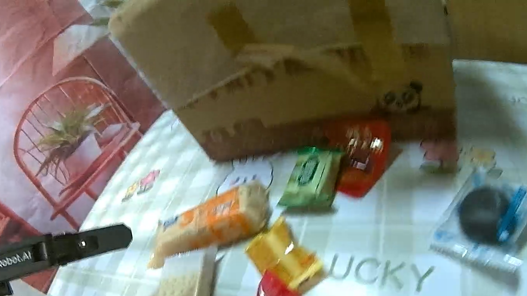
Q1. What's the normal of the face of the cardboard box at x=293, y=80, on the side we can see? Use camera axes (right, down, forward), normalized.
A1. (-0.27, 0.64, -0.72)

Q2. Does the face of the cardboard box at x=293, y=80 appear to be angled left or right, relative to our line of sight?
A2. Left

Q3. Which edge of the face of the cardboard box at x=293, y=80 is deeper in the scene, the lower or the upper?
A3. Lower

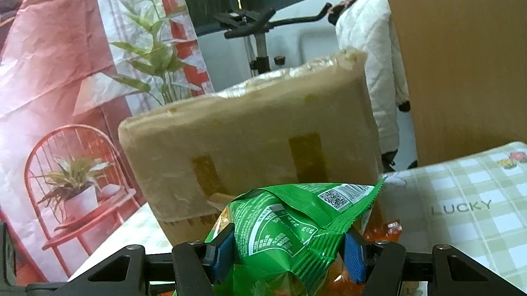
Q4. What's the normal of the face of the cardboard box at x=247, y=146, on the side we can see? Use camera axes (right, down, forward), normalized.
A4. (-0.30, 0.41, -0.86)

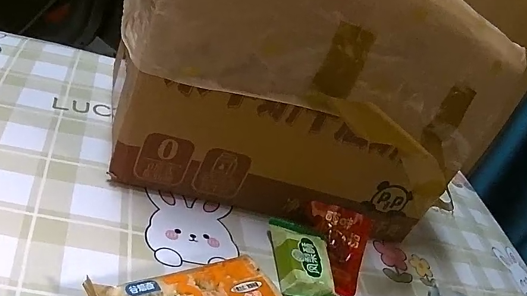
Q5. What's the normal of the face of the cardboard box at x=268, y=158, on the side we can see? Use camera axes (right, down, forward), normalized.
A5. (0.21, 0.58, -0.79)

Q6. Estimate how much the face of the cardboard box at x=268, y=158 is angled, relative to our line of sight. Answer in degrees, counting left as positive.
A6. -15

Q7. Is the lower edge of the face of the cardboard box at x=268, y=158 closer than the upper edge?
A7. No

